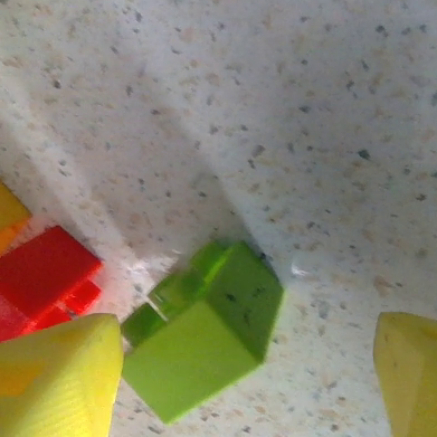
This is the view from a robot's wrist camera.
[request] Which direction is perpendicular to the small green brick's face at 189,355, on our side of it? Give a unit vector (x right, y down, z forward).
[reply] x=-0.30, y=0.37, z=-0.88
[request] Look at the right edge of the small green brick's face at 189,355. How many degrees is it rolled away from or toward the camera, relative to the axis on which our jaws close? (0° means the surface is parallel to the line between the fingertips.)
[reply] Toward by 14 degrees.
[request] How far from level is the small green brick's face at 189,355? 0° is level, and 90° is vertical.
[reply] 3 degrees.
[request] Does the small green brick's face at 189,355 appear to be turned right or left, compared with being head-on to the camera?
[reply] Left.
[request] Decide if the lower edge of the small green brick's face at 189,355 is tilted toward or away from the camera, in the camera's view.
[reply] Away.
